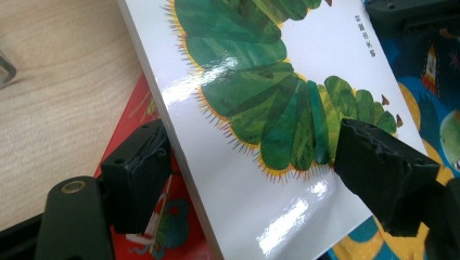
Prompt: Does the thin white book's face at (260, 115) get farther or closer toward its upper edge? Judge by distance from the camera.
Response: farther

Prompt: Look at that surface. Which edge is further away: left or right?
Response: the right edge

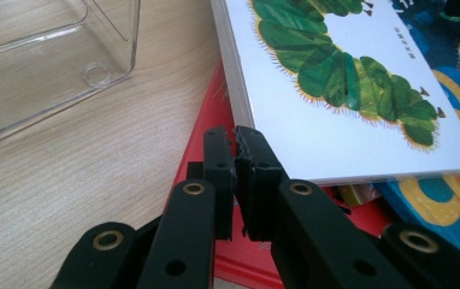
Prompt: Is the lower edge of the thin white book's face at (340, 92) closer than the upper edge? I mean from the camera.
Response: yep

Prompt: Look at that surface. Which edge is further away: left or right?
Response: the right edge

